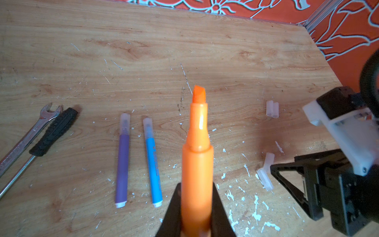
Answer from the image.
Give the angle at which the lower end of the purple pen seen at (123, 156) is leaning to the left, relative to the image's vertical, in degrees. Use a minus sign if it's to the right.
3
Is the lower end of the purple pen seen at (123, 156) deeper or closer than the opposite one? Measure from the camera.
closer
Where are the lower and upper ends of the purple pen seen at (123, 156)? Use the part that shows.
(120, 207) and (125, 113)
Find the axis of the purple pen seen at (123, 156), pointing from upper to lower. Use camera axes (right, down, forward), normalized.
x=0.13, y=0.92, z=-0.36
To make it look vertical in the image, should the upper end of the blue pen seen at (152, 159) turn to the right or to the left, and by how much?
turn it 7 degrees to the right
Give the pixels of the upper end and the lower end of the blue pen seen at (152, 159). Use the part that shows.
(147, 117) and (158, 206)
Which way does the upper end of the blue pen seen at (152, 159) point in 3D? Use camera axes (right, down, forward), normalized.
x=-0.23, y=-0.92, z=0.32
